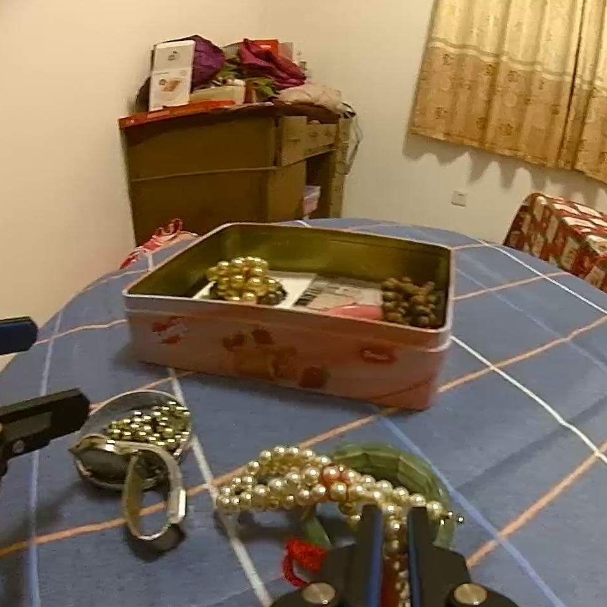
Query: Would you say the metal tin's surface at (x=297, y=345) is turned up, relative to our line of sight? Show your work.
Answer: Normal (right, down, forward): (-0.33, 0.38, -0.87)
Result: no
